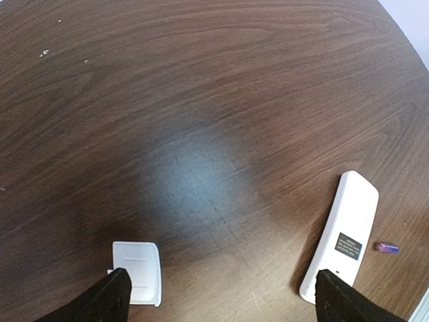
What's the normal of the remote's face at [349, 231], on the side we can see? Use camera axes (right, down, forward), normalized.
(0.23, -0.25, -0.94)
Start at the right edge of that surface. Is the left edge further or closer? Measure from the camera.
Closer.
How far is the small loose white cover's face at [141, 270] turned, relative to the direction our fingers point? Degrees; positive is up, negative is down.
38
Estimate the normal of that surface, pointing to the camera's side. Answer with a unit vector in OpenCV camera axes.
(0.15, -0.27, -0.95)
